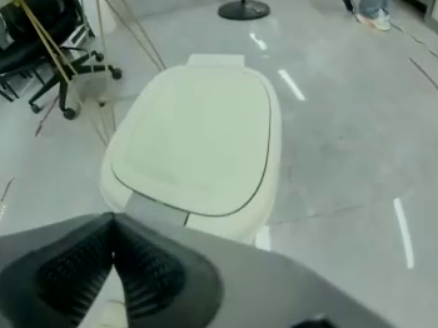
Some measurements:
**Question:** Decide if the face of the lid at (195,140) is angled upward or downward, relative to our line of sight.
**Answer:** Upward

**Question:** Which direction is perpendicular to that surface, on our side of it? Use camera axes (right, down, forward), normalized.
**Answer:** x=0.06, y=-0.46, z=-0.89

